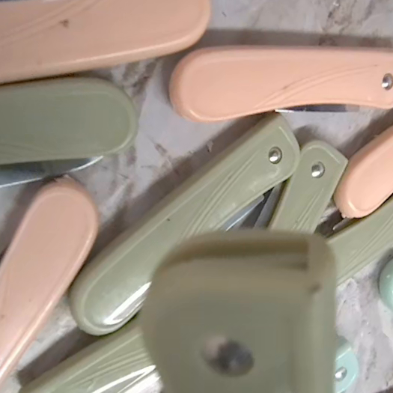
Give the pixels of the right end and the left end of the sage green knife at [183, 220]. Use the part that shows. [293, 132] and [67, 312]
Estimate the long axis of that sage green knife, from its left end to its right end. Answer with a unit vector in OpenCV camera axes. (0.79, -0.58, 0.20)
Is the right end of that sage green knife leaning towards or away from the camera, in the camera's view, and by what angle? 10 degrees away from the camera
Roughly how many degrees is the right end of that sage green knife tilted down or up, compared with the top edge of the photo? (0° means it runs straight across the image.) 38 degrees up
